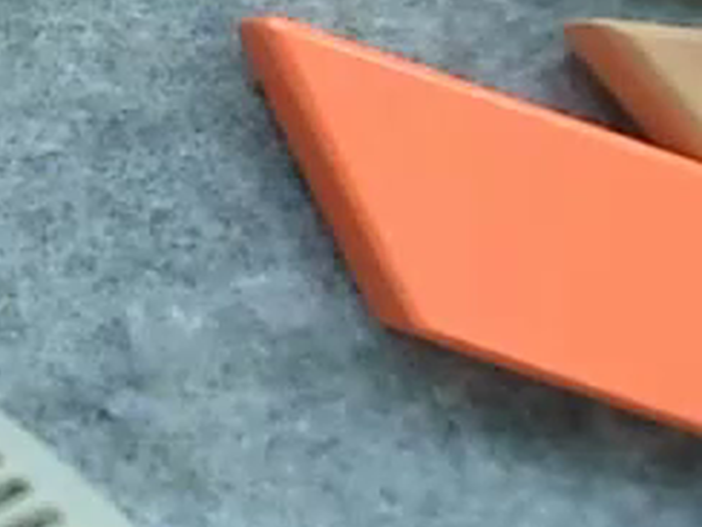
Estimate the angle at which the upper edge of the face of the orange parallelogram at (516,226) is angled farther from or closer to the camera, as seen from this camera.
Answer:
3° closer
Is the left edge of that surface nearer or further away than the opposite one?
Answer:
nearer
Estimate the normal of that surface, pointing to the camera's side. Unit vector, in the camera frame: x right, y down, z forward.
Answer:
[0.37, 0.07, -0.92]
